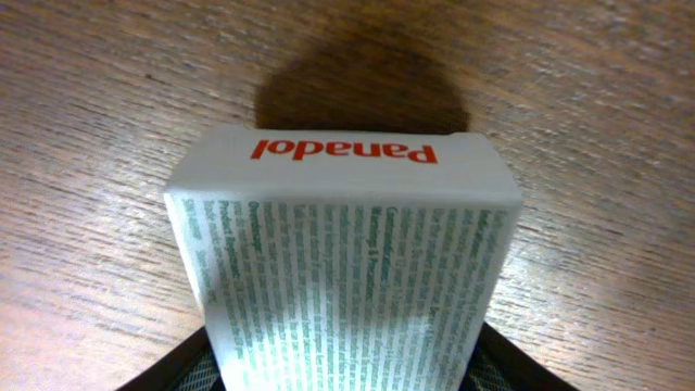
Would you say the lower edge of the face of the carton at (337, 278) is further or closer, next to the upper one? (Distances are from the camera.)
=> further
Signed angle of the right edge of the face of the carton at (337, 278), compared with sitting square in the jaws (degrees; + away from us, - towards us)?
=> -1
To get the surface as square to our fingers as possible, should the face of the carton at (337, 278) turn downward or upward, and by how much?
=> turn it up by 4°
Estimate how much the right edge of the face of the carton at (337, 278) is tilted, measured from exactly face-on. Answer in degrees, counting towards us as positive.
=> 4
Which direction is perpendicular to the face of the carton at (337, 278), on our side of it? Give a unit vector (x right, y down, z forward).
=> [-0.02, 0.49, -0.87]
